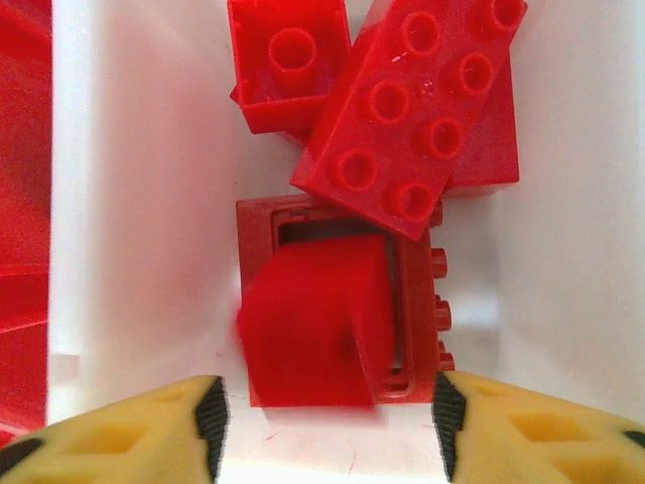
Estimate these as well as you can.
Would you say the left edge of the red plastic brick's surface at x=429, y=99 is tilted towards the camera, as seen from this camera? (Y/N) Y
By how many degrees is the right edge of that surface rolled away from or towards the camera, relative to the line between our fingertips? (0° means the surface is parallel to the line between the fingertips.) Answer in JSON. {"direction": "away", "degrees": 14}
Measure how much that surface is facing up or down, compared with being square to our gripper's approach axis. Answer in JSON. {"direction": "up", "degrees": 16}
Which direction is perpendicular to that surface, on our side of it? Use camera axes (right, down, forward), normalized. x=0.24, y=0.14, z=-0.96
